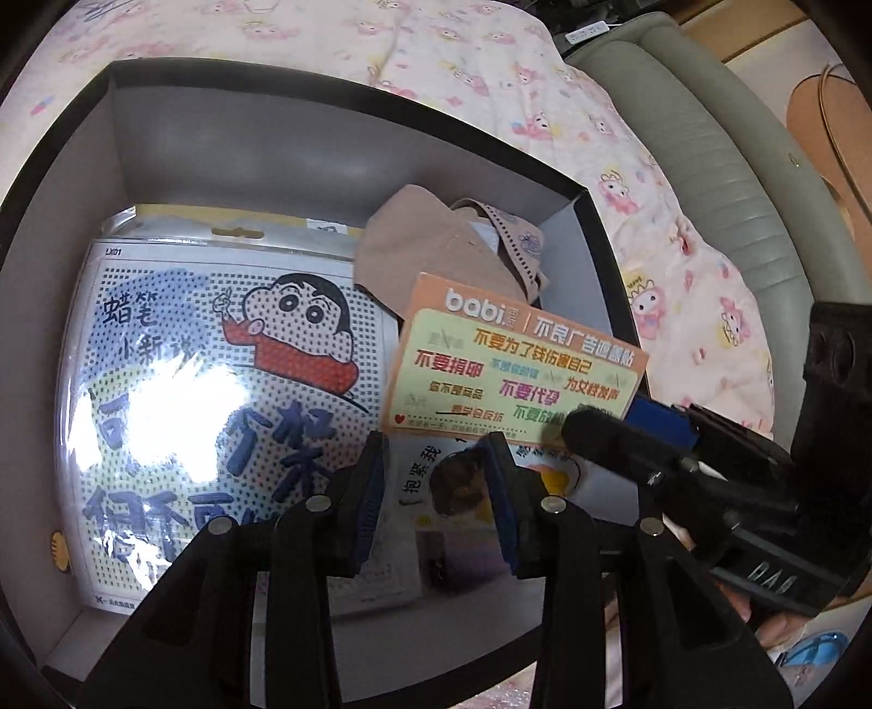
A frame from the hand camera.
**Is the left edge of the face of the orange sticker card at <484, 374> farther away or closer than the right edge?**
closer

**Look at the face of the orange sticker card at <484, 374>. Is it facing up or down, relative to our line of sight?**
down

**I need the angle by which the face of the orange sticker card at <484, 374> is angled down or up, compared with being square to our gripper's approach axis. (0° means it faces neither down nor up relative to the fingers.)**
down by 5°

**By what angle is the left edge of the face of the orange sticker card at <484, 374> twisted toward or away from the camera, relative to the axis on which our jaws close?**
toward the camera by 12°

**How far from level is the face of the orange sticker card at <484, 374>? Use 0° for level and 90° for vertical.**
37°

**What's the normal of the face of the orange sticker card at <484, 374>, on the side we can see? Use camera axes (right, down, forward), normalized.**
x=0.22, y=0.33, z=-0.92

